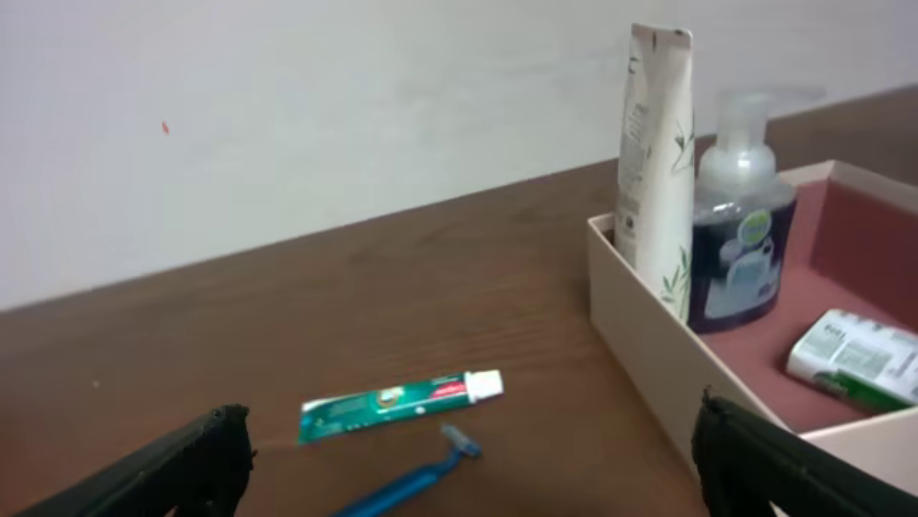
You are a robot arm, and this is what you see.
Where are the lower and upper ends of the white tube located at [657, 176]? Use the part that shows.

[658, 319] and [656, 21]

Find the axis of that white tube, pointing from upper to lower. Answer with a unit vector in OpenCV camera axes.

(0.18, 0.89, 0.41)

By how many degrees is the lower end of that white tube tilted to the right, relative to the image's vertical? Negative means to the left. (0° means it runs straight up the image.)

1

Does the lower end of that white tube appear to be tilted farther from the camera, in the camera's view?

yes

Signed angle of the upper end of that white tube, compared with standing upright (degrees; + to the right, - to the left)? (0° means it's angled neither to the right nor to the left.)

-3

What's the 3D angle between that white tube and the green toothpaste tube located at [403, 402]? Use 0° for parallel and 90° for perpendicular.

88 degrees

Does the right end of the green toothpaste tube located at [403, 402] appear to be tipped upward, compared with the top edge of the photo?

yes

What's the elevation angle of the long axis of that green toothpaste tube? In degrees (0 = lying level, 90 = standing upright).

2 degrees

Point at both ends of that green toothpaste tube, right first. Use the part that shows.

[501, 381] and [297, 425]

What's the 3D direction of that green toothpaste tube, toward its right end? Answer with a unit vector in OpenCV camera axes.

(0.97, -0.23, -0.04)

